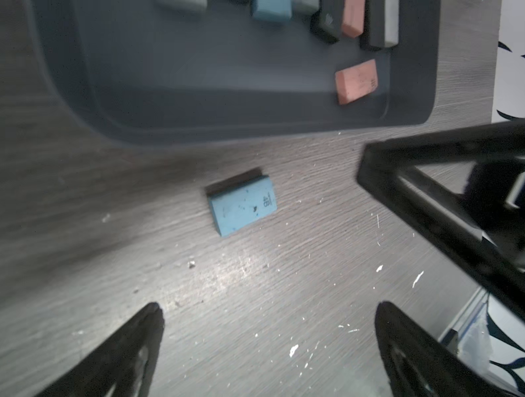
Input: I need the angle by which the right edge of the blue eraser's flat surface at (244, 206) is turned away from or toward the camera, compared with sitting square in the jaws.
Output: Away by 33 degrees.
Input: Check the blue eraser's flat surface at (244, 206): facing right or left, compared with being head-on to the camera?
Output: Right.
